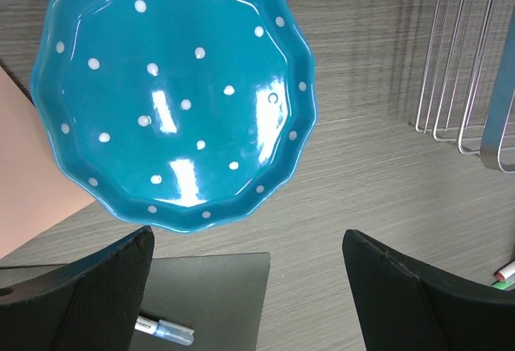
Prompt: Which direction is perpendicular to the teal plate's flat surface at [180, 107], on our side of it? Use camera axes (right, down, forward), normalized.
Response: [0.36, 0.27, -0.89]

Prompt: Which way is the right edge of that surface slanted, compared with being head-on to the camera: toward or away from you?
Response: away from me

